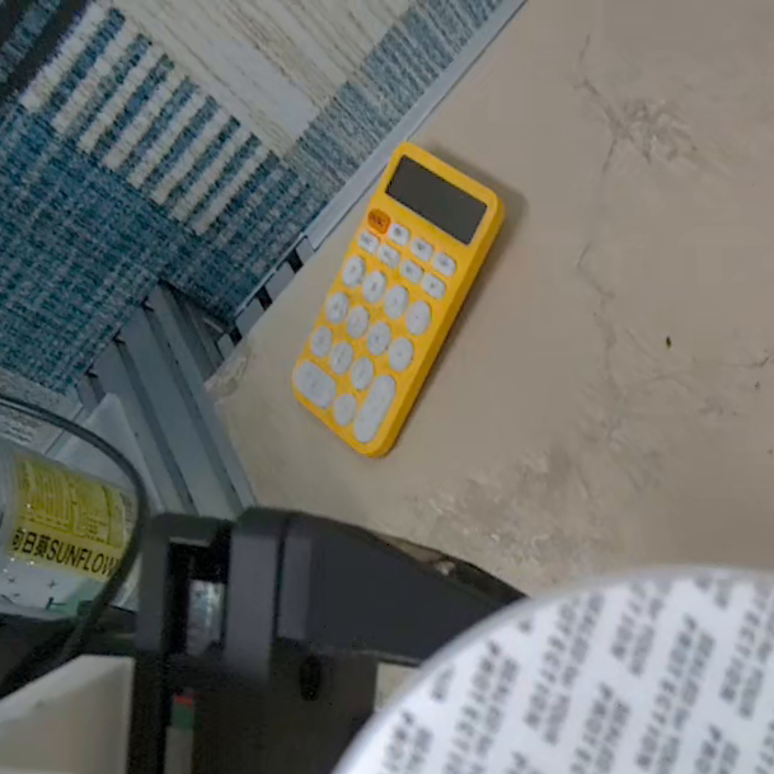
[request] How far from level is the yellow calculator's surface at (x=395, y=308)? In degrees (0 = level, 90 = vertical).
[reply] 3°
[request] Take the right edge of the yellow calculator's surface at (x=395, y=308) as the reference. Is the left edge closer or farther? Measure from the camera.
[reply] farther
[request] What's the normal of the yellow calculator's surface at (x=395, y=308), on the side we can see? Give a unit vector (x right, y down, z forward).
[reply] (-0.69, -0.35, -0.64)
